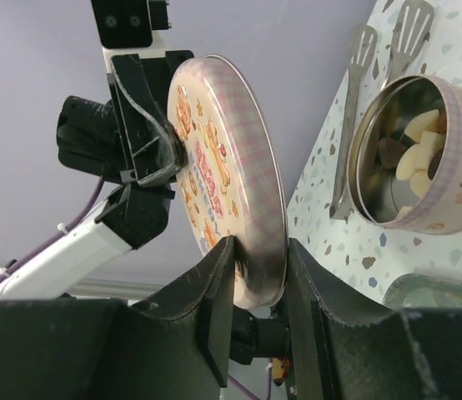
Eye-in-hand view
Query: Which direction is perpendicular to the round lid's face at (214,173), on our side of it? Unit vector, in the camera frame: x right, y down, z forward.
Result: x=-0.92, y=0.21, z=-0.33
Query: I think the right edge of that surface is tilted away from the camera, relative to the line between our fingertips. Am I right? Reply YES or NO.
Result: NO
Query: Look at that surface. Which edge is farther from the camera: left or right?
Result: The left edge.
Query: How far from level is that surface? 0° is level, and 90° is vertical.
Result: 23°.
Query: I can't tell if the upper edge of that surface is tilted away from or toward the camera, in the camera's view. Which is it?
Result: Toward the camera.
